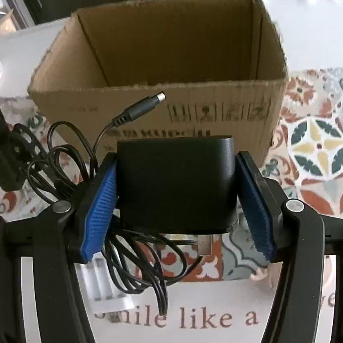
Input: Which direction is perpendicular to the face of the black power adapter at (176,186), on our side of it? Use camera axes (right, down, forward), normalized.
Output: (-0.15, 0.12, -0.98)
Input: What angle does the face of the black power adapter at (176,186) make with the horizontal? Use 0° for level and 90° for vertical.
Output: 31°
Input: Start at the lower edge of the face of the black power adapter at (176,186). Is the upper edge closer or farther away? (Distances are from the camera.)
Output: closer
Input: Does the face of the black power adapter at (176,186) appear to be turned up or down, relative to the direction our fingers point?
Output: up
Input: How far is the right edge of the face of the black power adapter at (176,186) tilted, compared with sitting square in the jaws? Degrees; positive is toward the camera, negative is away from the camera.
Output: 8
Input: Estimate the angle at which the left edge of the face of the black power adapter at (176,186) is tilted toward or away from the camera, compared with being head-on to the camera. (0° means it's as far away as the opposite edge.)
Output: 8° away from the camera
